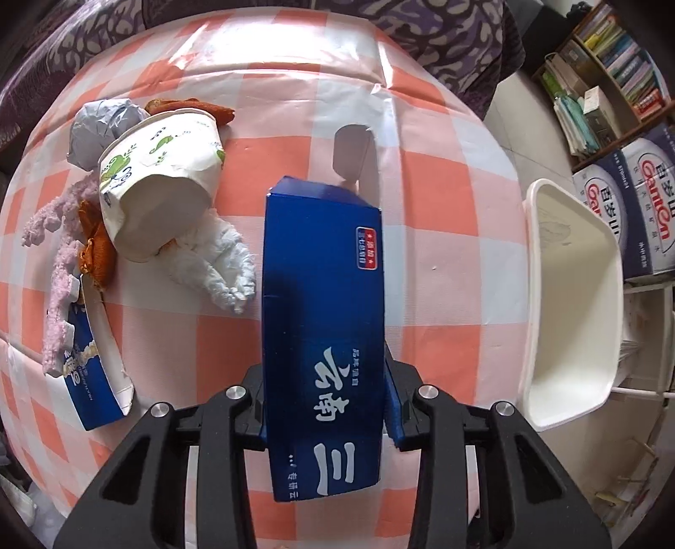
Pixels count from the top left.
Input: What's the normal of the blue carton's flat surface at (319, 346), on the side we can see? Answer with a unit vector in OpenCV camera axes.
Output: (0.35, -0.12, -0.93)
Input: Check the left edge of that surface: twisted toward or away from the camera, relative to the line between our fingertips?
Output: toward
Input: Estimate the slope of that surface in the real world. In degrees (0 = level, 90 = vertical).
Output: 14°
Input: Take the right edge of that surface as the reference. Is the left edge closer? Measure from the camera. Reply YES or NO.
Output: YES
